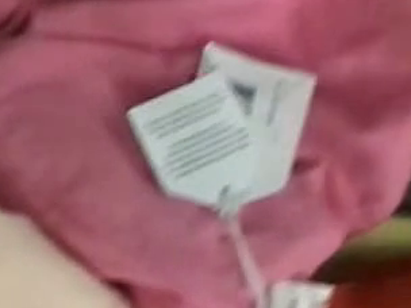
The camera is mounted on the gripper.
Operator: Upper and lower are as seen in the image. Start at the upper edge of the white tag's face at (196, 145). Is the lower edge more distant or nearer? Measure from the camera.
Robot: Nearer
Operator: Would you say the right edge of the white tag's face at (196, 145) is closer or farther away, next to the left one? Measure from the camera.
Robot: Farther away
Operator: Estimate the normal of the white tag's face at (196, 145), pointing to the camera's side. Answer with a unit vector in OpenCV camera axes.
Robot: [0.50, -0.29, -0.81]
